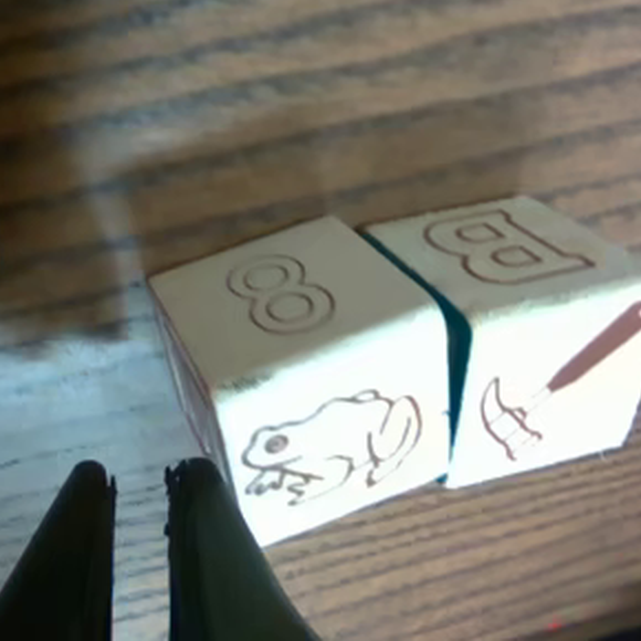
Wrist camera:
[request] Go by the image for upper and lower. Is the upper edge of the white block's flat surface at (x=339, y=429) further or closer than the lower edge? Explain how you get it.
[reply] Normal (right, down, forward): [0.48, 0.42, -0.77]
Result: closer
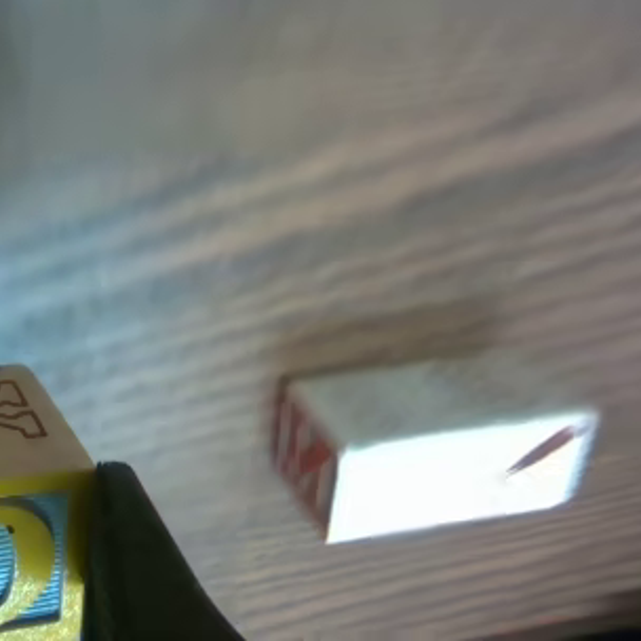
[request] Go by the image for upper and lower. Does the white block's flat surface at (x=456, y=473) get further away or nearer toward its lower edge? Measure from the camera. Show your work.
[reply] Normal (right, down, forward): [0.48, 0.46, -0.75]
Result: further away
